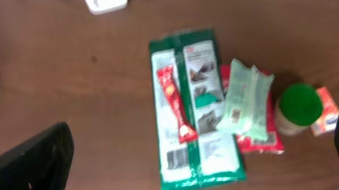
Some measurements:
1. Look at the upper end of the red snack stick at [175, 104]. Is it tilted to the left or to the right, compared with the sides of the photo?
Left
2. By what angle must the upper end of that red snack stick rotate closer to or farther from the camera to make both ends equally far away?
Turn it 22° closer to the camera
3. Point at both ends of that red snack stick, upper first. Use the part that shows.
[162, 68] and [190, 142]
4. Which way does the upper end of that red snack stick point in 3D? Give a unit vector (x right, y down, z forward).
[-0.32, -0.86, 0.40]
